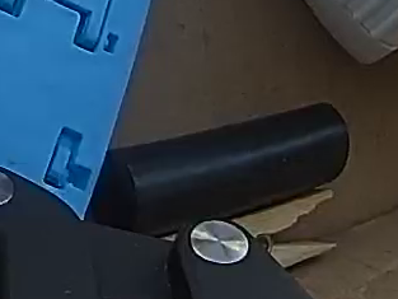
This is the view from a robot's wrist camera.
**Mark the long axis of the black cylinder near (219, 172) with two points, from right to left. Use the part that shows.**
(347, 132) and (88, 205)

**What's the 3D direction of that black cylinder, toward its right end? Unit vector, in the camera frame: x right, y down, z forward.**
[0.80, -0.16, 0.58]

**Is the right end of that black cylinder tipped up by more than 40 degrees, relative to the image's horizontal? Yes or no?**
no

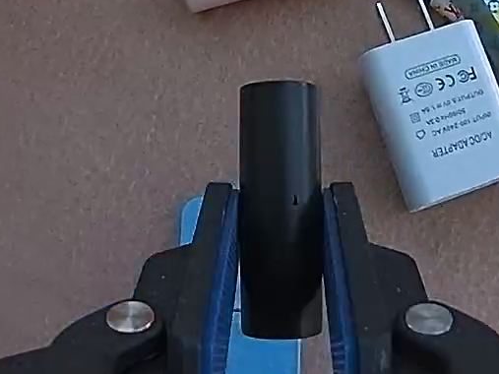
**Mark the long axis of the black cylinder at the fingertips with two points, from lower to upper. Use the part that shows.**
(279, 338) and (286, 81)

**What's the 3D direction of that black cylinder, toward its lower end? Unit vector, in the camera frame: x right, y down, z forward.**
[-0.03, 1.00, 0.04]

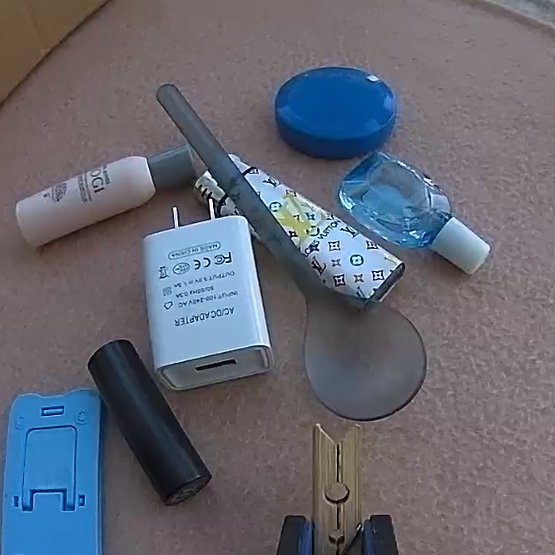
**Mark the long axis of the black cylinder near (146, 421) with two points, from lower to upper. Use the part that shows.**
(192, 495) and (102, 346)

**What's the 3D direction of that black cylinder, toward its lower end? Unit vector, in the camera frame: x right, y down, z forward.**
[0.56, 0.72, -0.42]

